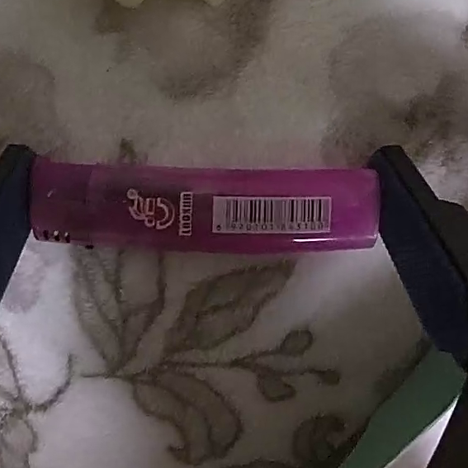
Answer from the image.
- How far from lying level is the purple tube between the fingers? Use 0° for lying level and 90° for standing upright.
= 0 degrees.
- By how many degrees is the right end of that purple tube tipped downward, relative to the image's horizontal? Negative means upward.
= 2
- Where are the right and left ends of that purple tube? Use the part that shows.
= 379,211 and 29,197
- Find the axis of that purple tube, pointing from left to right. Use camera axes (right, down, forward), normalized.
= x=1.00, y=0.03, z=0.05
